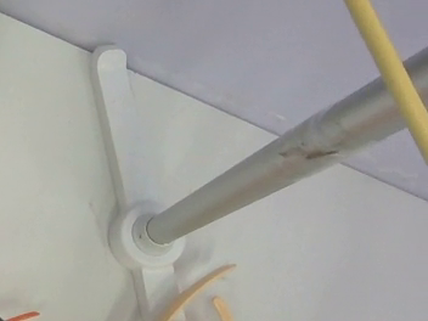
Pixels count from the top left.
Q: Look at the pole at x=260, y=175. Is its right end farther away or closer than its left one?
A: Closer.
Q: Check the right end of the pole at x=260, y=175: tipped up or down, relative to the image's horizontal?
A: Up.
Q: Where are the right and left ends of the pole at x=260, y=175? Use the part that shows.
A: x=401, y=100 and x=149, y=235
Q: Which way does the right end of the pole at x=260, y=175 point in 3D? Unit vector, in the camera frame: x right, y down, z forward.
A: [0.41, -0.32, -0.86]
